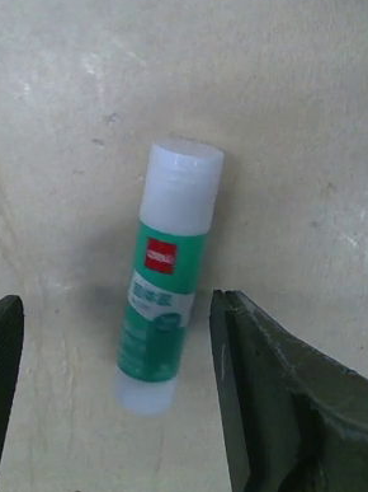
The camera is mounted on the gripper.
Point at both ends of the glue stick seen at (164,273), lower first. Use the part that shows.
(137,413) and (189,140)
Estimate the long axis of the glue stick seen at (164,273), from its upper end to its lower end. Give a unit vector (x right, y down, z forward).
x=-0.18, y=0.90, z=0.39
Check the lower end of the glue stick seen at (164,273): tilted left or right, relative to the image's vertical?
Left
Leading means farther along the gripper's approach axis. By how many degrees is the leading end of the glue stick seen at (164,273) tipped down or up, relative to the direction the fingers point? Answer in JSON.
{"direction": "up", "degrees": 62}
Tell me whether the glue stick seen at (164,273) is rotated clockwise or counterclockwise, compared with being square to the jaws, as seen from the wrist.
Clockwise
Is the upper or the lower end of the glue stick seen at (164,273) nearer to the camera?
Upper
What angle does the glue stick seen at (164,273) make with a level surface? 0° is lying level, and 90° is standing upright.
0 degrees
